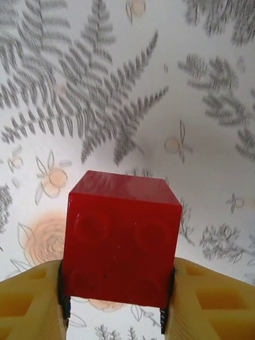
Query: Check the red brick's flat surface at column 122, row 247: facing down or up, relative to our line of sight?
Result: down
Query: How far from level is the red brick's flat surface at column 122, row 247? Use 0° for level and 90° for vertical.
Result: 4°
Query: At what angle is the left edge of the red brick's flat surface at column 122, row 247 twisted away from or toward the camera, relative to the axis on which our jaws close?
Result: away by 3°
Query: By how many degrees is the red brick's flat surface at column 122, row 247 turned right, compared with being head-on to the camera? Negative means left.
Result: -1
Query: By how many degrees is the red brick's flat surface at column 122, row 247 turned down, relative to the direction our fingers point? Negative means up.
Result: -17
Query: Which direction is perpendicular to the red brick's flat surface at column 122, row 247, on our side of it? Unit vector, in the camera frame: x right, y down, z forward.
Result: [0.00, 0.14, -0.99]
